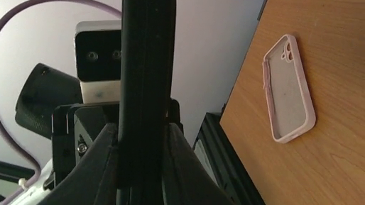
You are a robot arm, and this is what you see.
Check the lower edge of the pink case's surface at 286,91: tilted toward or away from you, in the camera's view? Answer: toward me
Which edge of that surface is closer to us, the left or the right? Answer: the right edge
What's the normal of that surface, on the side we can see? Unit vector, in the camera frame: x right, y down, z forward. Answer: (-0.95, -0.23, -0.24)
